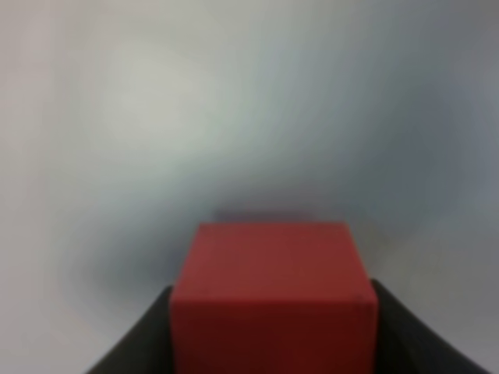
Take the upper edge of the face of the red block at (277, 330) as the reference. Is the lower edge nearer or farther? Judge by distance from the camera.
farther
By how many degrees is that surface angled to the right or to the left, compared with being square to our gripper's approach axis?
left by 2°
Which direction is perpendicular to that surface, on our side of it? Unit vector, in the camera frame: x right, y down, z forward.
[-0.03, 0.24, -0.97]
